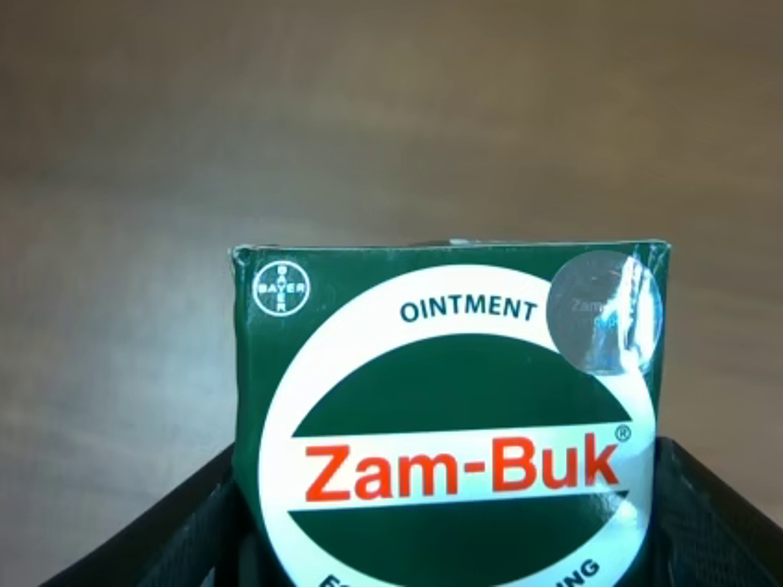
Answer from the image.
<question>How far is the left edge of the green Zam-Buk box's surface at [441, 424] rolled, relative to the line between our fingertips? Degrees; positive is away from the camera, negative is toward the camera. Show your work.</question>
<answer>Normal (right, down, forward): x=0.00, y=0.01, z=-1.00
Line between the fingertips: x=0.99, y=0.01, z=-0.11
Result: -6</answer>
